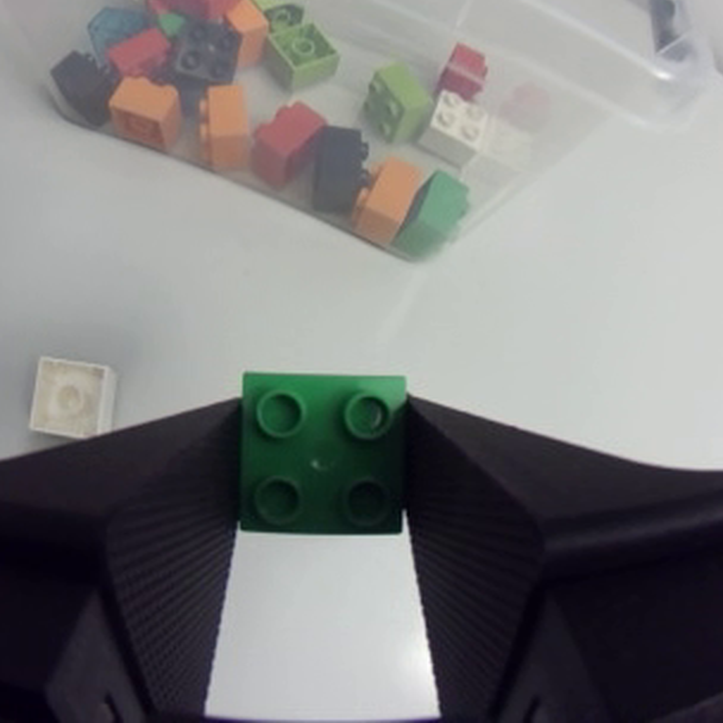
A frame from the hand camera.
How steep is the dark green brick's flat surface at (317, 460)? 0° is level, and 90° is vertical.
17 deg
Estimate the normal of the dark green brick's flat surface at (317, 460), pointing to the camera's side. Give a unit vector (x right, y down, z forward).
(0.06, 0.02, -1.00)
